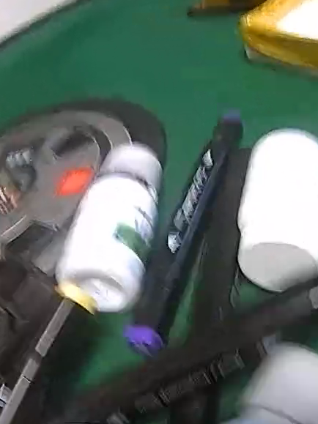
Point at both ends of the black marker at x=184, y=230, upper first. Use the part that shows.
x=236, y=112 and x=137, y=352
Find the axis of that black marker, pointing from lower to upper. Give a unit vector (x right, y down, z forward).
x=0.33, y=-0.71, z=0.63
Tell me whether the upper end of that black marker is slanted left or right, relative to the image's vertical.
Right
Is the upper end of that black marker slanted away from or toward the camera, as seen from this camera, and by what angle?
42° away
